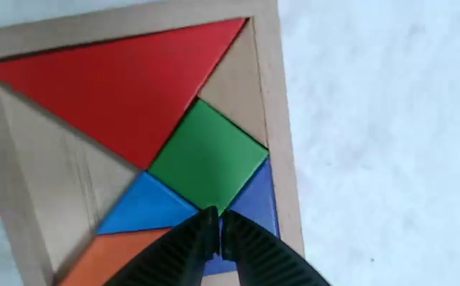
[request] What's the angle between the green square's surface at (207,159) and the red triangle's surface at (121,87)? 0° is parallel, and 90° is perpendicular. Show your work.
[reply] Normal (right, down, forward): [0.01, 0.10, -0.99]
Other normal: [0.01, 0.09, -1.00]
Result: 1 deg.
